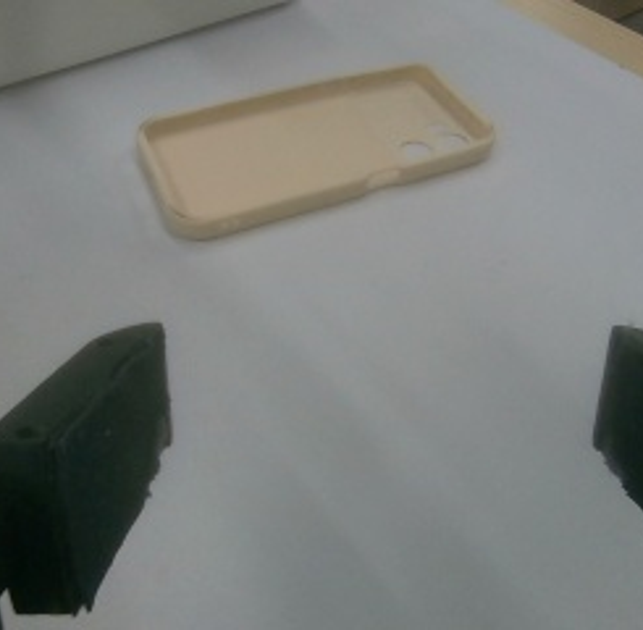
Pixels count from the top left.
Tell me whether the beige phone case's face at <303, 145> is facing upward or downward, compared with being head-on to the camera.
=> up
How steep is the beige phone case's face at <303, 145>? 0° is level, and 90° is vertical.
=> 0°
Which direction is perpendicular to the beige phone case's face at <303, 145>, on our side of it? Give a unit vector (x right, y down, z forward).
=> [0.04, -0.59, -0.80]
